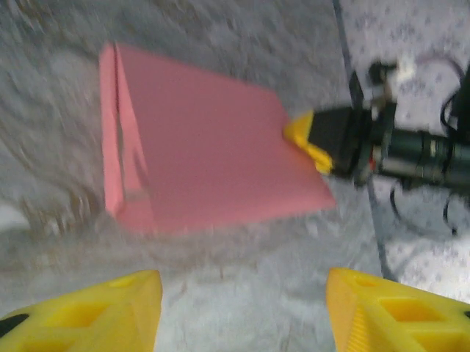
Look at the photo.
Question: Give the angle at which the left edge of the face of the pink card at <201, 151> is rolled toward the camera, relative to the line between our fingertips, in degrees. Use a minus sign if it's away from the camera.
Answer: 37

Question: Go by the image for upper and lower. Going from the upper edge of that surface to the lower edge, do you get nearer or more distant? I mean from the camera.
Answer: Nearer

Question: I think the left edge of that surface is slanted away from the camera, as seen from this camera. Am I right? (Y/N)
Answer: N

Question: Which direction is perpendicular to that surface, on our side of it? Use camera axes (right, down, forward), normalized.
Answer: [0.58, -0.51, -0.64]

